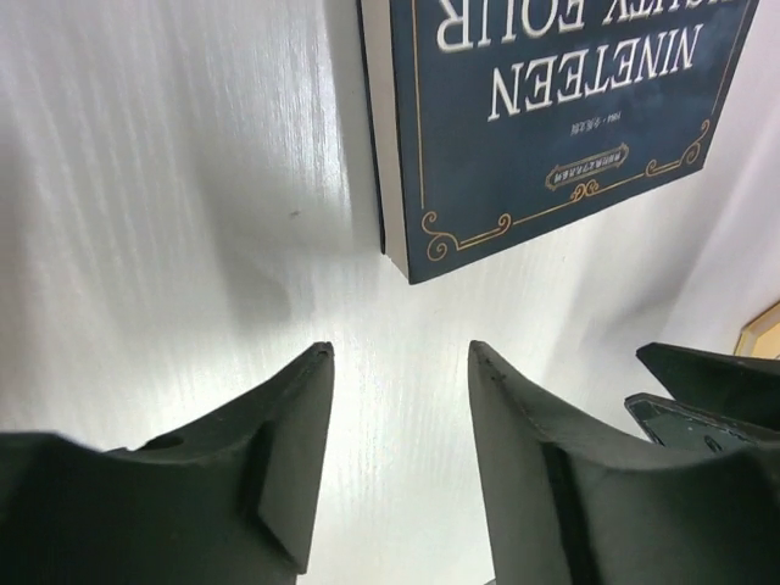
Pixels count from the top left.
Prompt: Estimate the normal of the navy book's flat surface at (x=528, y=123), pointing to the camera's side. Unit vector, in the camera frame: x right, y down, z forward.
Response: x=0.49, y=0.50, z=-0.72

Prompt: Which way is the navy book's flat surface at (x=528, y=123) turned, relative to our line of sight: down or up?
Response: Down.

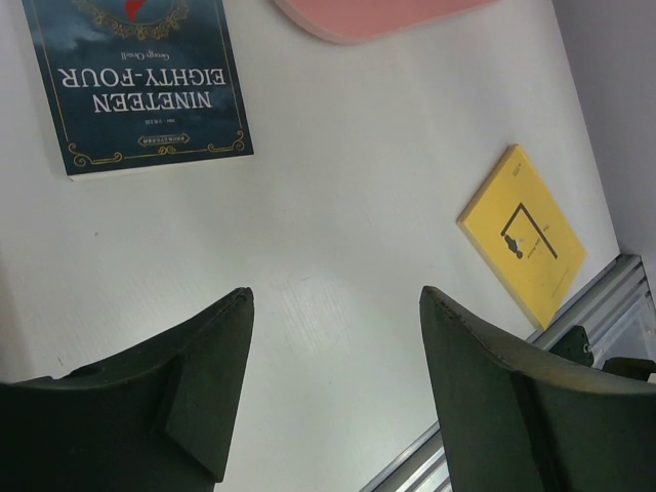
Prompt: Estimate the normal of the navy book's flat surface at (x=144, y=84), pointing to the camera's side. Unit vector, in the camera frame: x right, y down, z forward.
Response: x=0.50, y=-0.02, z=-0.87

